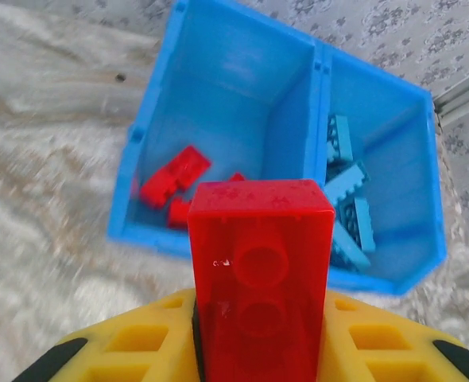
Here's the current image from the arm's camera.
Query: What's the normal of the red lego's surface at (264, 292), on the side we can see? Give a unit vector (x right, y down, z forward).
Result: (0.00, 0.26, -0.97)
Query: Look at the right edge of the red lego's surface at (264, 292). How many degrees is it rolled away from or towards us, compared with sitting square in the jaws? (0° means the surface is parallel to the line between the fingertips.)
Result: away by 4°
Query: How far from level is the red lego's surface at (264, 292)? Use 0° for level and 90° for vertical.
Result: 38°
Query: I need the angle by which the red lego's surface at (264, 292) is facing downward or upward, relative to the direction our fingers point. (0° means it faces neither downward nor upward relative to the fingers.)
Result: up by 10°
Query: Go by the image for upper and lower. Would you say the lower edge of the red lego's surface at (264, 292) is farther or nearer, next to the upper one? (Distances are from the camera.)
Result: farther
